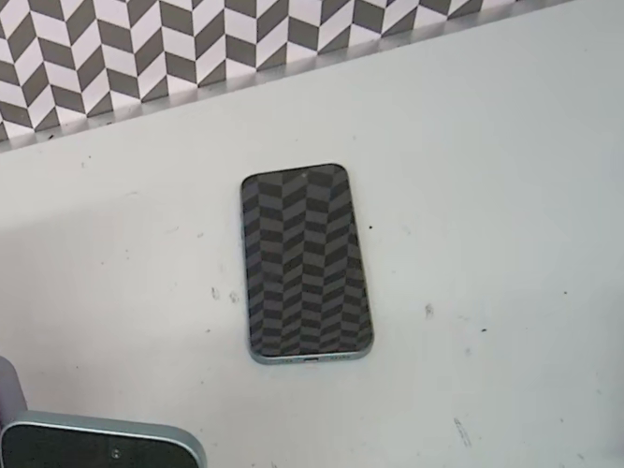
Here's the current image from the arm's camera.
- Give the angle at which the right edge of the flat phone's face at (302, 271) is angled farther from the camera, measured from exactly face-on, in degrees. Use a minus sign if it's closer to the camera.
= 5
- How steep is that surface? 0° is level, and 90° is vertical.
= 2 degrees.
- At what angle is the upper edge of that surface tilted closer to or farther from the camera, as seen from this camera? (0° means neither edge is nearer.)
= Farther by 38 degrees.
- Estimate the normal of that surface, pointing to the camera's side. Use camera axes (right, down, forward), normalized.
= x=0.07, y=-0.65, z=-0.75
